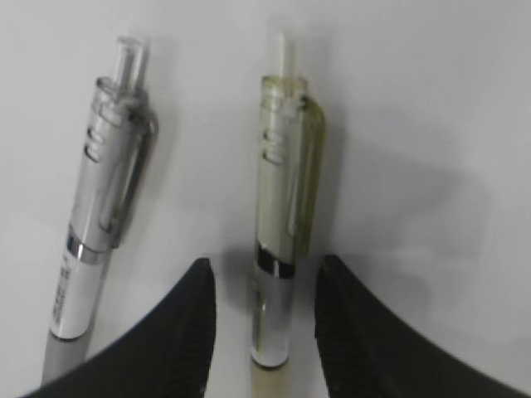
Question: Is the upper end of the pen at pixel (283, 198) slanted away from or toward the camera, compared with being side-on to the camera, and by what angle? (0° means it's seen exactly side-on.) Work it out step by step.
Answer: Ends: upper (296, 34); lower (270, 368)
Axis, lower to upper (right, down, forward): [0.06, -0.92, -0.38]
Result: toward the camera by 26 deg

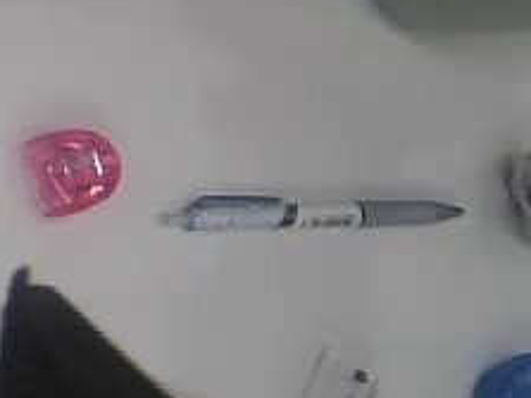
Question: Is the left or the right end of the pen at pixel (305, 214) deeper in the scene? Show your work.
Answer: Ends: left (162, 214); right (463, 213)
Axis, right to left (right, down, forward): [-0.86, 0.02, -0.52]
Result: the right end

